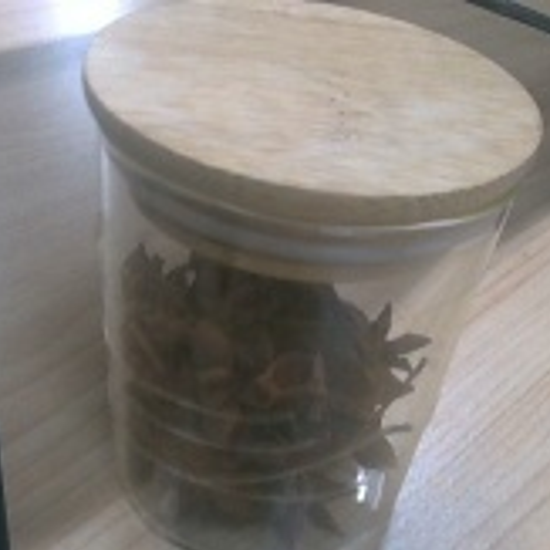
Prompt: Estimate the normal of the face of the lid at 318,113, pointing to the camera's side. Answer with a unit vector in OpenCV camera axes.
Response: [0.12, -0.79, -0.60]

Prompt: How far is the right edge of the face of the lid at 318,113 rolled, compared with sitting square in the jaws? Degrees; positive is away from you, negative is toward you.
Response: 6

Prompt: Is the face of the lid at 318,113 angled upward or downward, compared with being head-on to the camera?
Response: up

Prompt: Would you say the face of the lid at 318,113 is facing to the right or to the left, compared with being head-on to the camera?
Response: right

